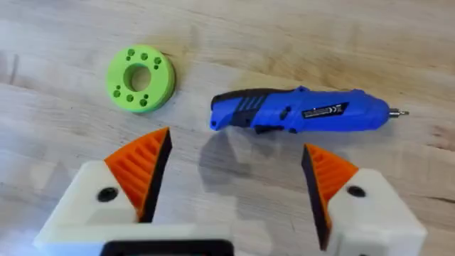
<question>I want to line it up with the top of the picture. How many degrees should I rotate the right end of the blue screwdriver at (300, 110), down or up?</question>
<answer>turn it up by 1°</answer>
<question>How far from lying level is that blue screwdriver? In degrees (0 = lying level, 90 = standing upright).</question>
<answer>3°</answer>
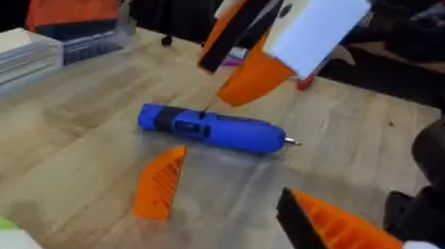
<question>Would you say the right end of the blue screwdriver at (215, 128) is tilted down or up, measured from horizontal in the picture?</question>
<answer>down</answer>
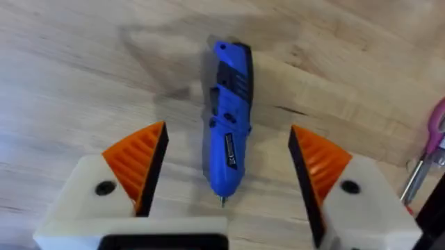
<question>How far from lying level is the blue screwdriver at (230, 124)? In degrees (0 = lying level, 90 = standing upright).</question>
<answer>4°</answer>
